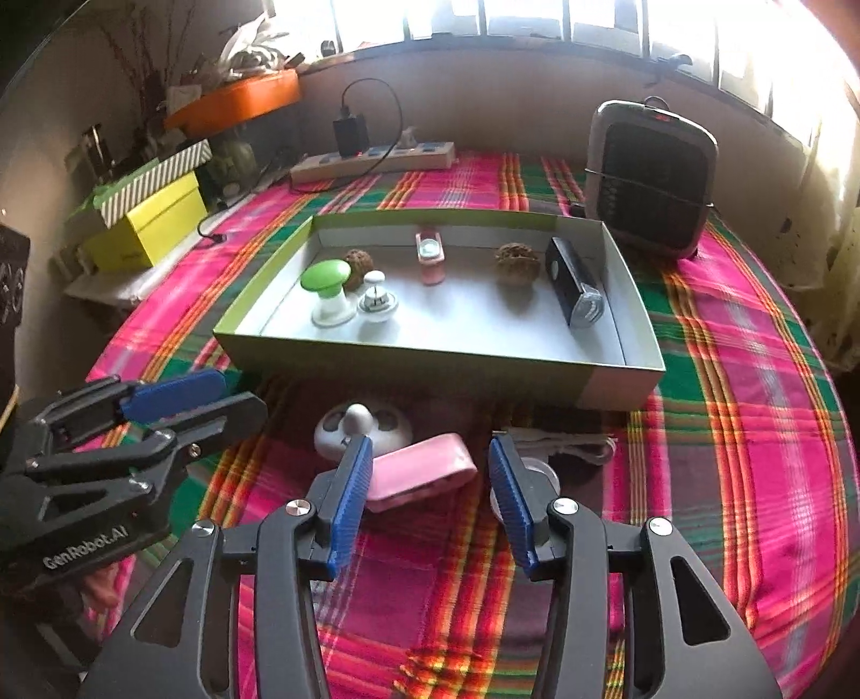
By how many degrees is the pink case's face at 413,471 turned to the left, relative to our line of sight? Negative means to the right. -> 3
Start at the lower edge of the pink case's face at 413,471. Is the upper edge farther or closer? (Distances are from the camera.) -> Farther
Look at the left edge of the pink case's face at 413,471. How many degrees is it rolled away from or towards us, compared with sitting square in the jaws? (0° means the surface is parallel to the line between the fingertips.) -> 1 deg away
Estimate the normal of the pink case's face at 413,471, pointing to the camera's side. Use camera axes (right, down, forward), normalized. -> [0.00, -0.70, -0.71]
